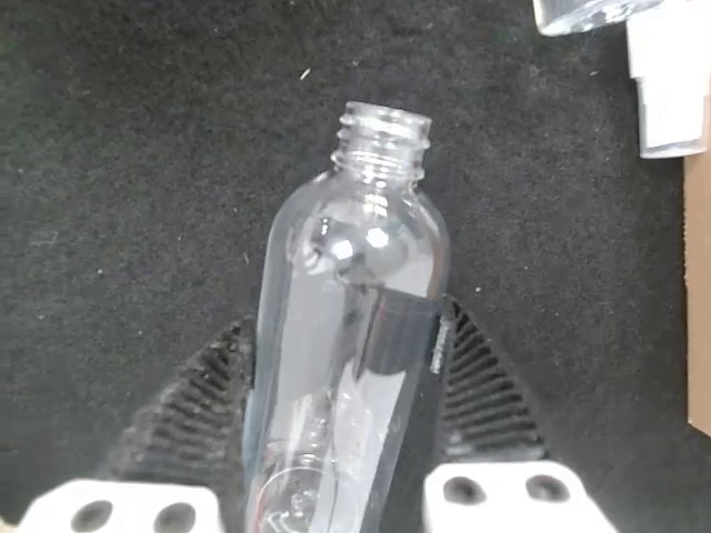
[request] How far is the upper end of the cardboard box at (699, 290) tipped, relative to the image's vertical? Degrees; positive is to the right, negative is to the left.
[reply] 0
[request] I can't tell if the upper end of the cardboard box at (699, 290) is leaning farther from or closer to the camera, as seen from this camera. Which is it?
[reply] closer to the camera
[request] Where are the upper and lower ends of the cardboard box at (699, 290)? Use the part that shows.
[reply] (697, 148) and (699, 434)
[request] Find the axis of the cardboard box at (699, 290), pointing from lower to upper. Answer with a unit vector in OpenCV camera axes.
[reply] (-0.11, -0.98, -0.16)
